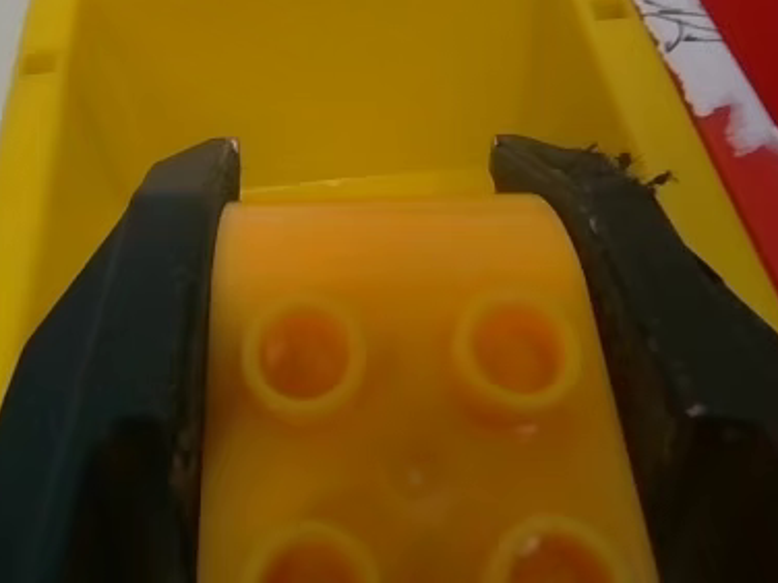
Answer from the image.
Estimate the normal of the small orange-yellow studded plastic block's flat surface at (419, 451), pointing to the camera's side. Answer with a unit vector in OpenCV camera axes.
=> (0.12, -0.32, -0.94)
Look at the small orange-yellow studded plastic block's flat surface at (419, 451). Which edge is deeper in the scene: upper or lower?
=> Upper
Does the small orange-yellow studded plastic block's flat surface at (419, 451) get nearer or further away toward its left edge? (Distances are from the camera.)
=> Nearer
